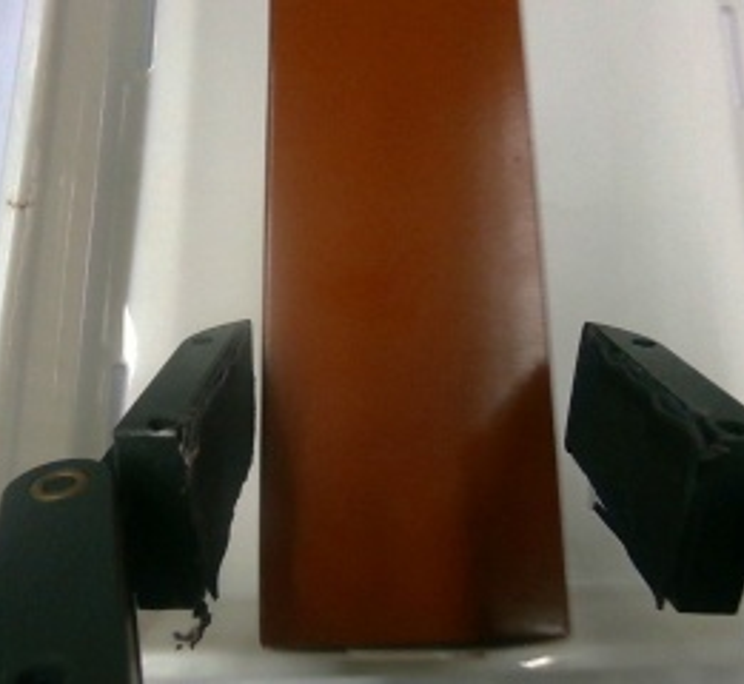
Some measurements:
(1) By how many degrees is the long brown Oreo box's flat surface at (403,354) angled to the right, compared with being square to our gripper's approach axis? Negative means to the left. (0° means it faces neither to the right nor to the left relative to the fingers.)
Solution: 1
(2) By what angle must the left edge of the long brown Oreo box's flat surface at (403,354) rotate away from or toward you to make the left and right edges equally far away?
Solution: Turn it 6° away from me
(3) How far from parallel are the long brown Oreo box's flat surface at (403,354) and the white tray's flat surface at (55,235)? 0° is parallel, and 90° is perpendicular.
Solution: 80°
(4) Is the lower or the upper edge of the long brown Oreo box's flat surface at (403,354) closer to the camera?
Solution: Lower
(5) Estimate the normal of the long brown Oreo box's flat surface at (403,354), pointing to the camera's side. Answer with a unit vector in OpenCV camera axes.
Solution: x=0.05, y=-0.18, z=-0.98
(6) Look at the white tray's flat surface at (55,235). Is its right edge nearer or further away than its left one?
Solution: Further away
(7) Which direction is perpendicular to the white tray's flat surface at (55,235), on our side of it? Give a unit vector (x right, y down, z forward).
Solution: x=0.99, y=0.00, z=-0.13
